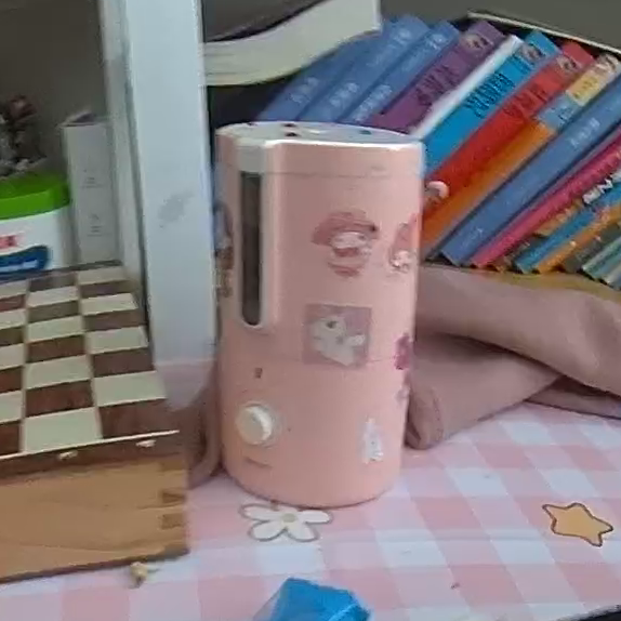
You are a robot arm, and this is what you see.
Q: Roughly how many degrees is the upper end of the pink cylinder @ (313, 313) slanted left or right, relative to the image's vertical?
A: 2° right.
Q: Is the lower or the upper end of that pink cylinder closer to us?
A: Upper.
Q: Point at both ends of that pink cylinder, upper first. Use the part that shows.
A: (317, 124) and (303, 505)
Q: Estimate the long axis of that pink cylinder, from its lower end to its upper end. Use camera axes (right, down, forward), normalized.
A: [0.05, -0.95, -0.31]
